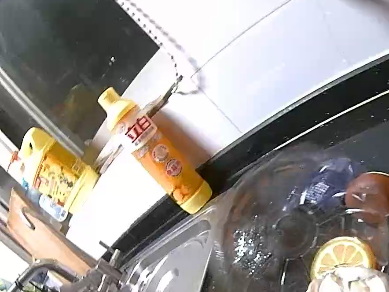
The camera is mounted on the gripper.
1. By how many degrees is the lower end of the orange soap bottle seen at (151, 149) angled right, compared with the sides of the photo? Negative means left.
40
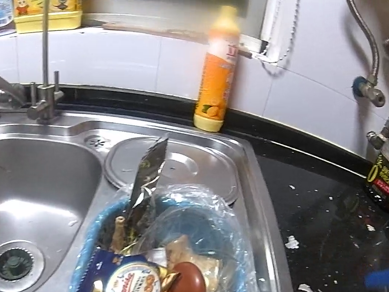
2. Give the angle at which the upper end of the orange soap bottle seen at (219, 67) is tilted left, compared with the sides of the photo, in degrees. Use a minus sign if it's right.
-11
